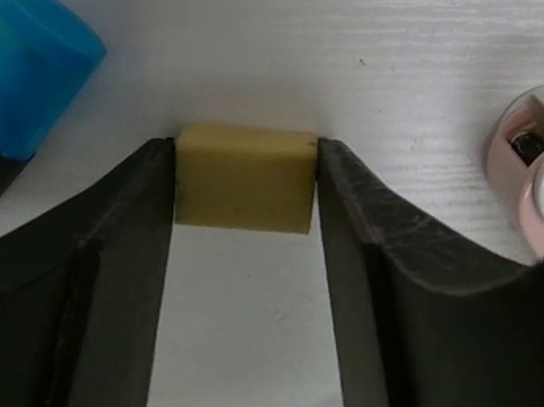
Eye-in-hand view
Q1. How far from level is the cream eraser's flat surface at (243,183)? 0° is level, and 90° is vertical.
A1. 1 deg

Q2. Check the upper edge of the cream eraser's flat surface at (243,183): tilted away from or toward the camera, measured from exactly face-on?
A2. toward

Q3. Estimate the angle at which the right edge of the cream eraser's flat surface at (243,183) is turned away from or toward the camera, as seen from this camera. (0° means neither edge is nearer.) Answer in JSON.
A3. {"direction": "toward", "degrees": 3}

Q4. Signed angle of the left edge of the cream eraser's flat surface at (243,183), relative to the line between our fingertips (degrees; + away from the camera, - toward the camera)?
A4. 0

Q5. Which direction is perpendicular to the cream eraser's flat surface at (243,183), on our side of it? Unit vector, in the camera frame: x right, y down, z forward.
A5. x=-0.01, y=0.48, z=-0.88

